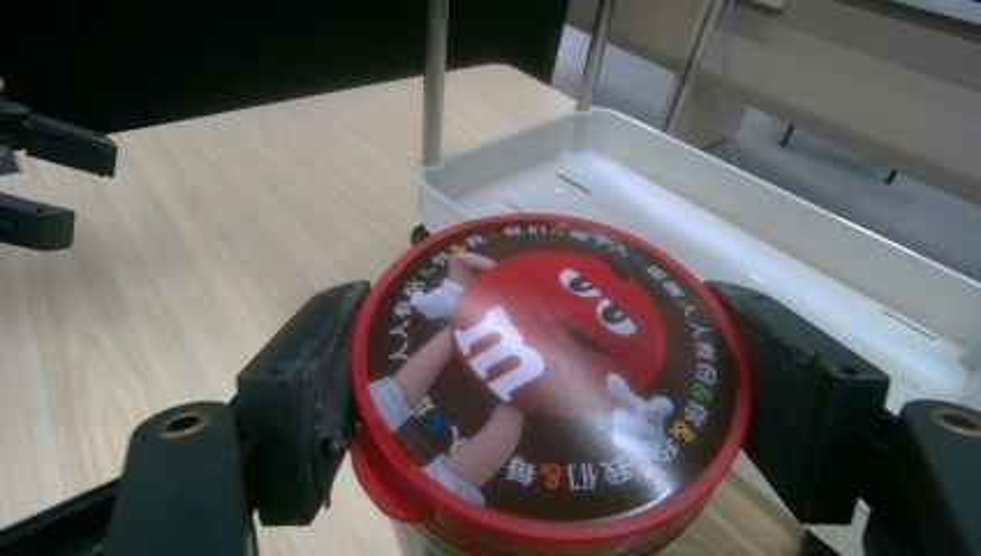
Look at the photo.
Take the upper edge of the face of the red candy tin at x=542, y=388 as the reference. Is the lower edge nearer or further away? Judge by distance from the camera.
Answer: Nearer
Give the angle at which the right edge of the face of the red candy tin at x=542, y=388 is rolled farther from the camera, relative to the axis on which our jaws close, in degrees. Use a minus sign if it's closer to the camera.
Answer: 2
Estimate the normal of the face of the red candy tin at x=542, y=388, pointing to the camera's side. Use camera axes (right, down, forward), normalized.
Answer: [0.05, -0.66, -0.75]
